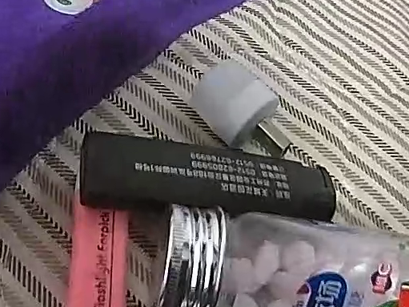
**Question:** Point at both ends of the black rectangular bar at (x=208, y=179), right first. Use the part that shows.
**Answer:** (x=337, y=194) and (x=78, y=167)

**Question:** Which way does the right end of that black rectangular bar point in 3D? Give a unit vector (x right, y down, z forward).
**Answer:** x=0.92, y=0.10, z=0.38

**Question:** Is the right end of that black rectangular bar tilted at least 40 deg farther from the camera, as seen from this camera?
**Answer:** no

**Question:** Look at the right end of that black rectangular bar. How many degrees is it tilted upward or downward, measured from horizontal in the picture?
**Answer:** 6 deg downward

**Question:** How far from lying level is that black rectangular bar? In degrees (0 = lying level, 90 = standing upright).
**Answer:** 8 deg

